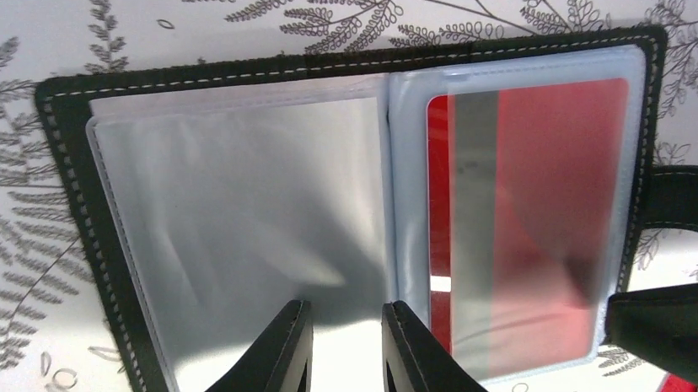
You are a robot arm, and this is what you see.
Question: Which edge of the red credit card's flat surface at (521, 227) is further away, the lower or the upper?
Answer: the lower edge

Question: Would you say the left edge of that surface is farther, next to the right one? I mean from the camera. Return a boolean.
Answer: false

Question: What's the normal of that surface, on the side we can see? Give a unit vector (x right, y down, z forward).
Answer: (0.21, 0.30, -0.93)

